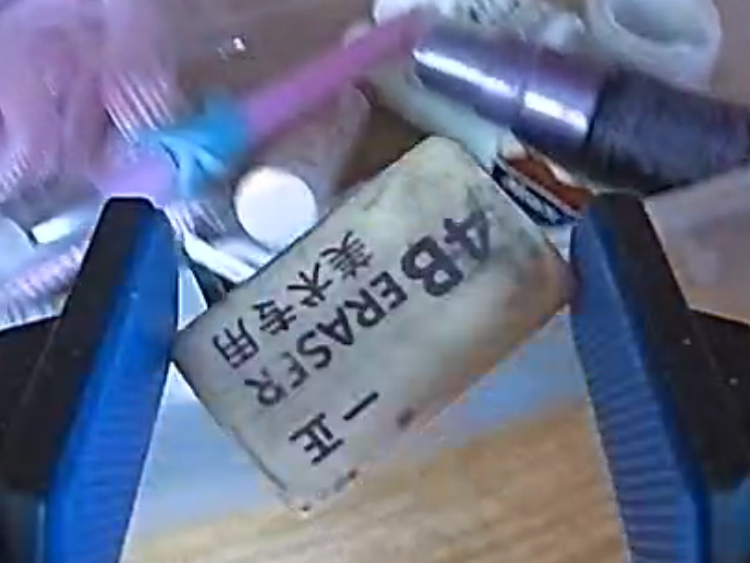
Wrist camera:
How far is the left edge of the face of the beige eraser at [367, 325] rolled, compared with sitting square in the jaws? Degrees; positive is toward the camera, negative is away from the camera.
-2

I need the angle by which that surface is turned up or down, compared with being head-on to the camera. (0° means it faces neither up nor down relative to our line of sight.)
11° up

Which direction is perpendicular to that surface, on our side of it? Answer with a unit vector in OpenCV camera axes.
[-0.03, -0.24, -0.97]

